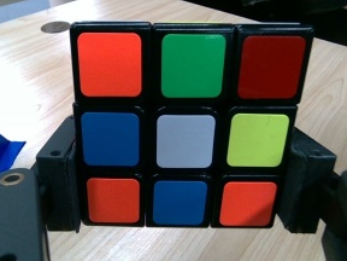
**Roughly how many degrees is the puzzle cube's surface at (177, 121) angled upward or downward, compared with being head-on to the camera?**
downward by 19 degrees

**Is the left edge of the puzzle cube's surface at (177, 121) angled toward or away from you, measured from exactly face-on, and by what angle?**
toward me by 6 degrees

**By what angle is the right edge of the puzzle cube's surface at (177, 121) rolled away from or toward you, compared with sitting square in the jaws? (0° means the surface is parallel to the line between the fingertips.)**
toward me by 2 degrees

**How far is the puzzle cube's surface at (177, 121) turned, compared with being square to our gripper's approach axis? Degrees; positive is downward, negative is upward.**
2

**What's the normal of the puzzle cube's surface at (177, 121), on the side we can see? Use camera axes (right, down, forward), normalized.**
x=0.08, y=0.35, z=-0.93

